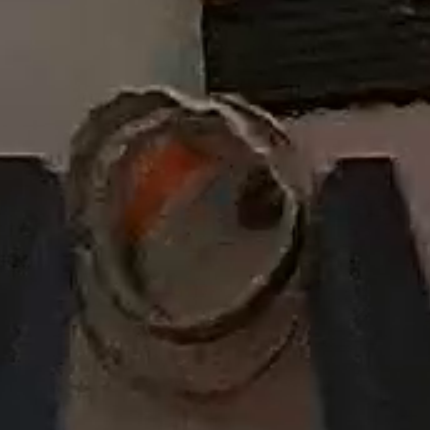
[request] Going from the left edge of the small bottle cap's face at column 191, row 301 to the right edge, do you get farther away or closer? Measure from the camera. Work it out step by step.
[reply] Normal (right, down, forward): x=-0.13, y=-0.01, z=-0.99
Result: Closer
